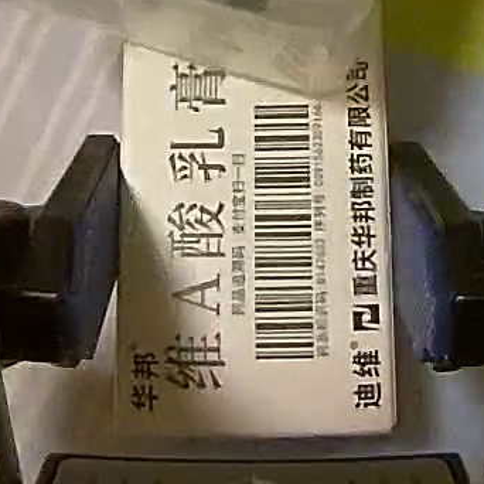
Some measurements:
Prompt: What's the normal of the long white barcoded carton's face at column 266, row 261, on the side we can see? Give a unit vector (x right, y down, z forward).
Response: (-0.07, -0.19, -0.98)

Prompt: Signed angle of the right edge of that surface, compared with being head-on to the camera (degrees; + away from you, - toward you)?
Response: -3

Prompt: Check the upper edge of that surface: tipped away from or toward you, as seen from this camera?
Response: away from me

